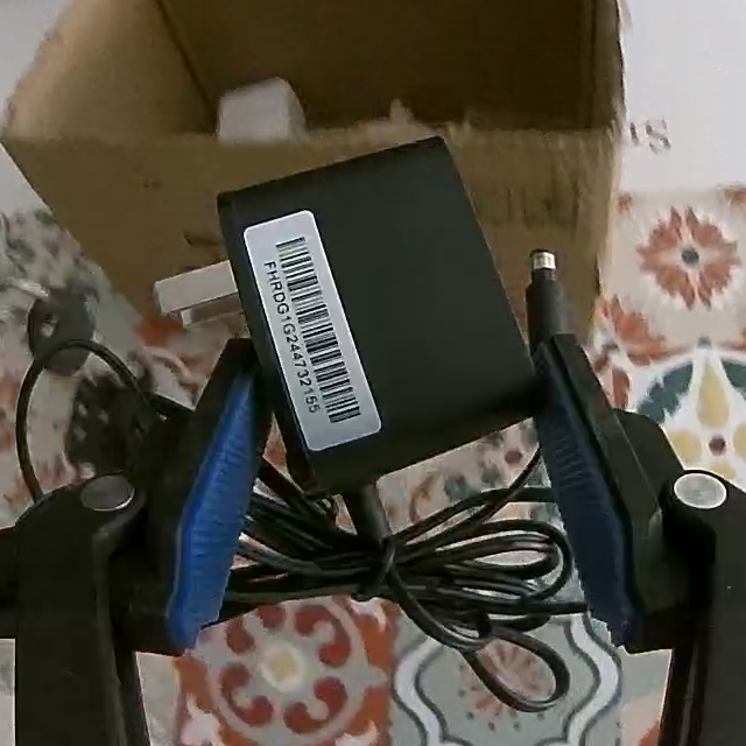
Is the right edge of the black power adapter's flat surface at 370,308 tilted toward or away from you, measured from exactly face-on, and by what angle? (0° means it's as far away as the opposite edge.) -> 1 degree away from me
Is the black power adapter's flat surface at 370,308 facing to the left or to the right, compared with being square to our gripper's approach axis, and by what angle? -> 4 degrees to the right
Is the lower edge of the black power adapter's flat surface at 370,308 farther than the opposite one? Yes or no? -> no
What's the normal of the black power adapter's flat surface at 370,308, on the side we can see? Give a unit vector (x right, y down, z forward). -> [0.02, -0.08, -1.00]
